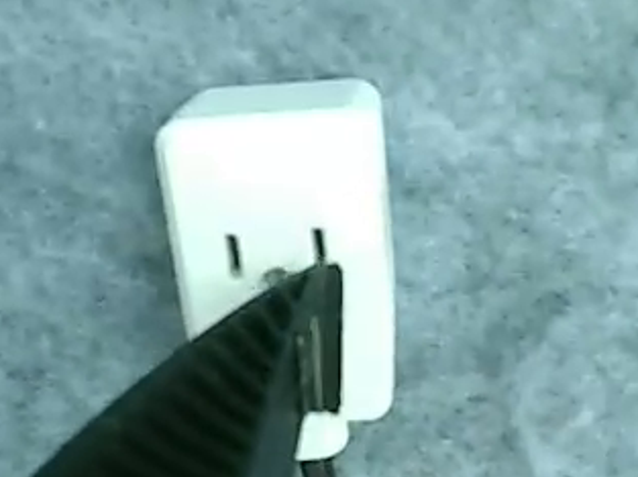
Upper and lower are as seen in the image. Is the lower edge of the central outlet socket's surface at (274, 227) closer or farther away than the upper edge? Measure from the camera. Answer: farther away
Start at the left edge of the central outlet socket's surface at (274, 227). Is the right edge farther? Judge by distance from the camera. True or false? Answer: false
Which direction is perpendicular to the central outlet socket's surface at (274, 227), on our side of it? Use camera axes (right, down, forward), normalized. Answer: [-0.08, 0.47, -0.88]
